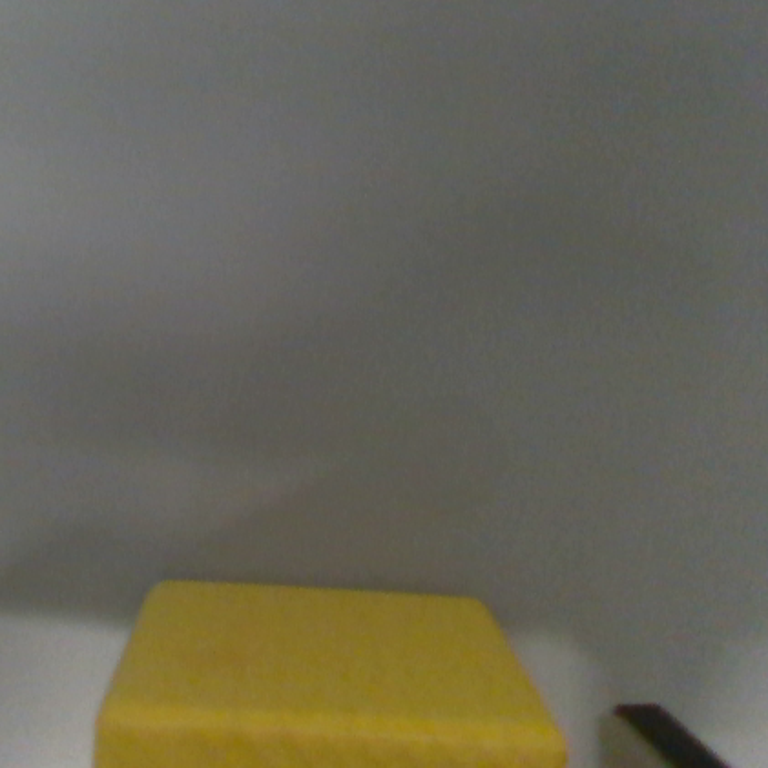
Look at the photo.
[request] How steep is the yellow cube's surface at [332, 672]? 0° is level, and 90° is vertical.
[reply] 90 degrees.
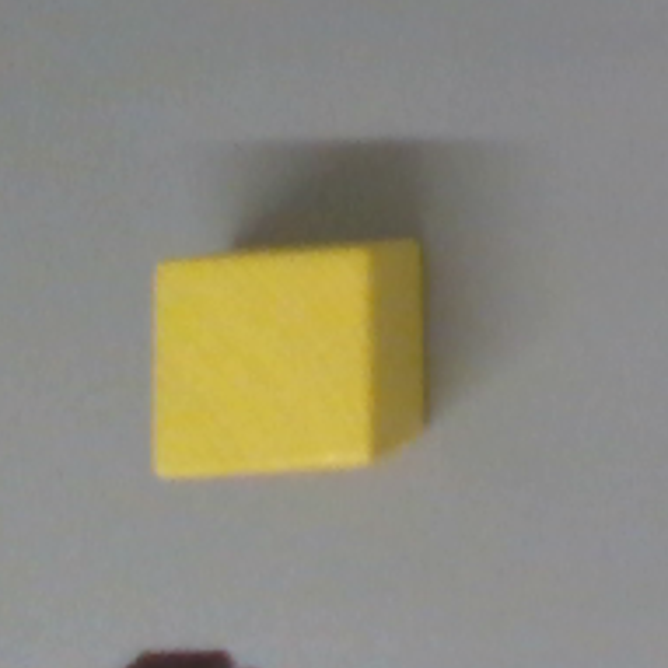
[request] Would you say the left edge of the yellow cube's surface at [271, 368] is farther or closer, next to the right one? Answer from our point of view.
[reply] Farther.
